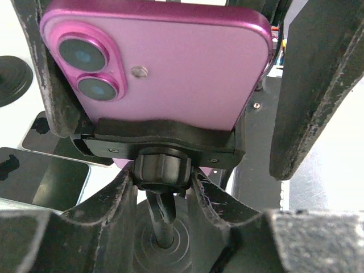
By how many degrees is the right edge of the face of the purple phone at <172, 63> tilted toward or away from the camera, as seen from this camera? toward by 6°
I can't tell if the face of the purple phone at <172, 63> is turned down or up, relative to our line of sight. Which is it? down
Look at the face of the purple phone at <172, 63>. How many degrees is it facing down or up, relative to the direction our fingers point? down by 10°
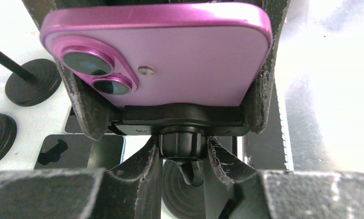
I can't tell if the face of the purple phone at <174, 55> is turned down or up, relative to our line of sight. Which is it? down
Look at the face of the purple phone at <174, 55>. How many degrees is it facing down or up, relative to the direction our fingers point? down by 18°
